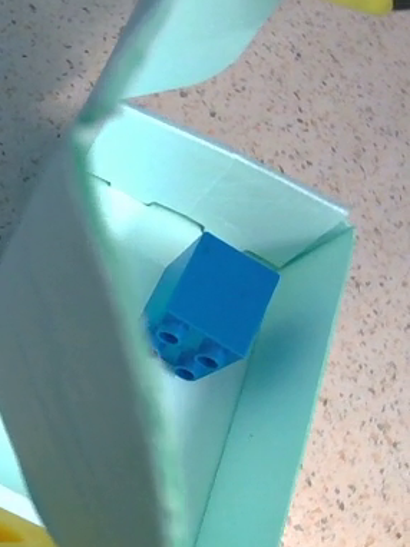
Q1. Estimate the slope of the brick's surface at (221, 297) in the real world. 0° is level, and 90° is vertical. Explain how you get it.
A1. Normal (right, down, forward): (0.49, -0.37, -0.79)
Up: (0.56, -0.36, -0.75)
Result: 5°.

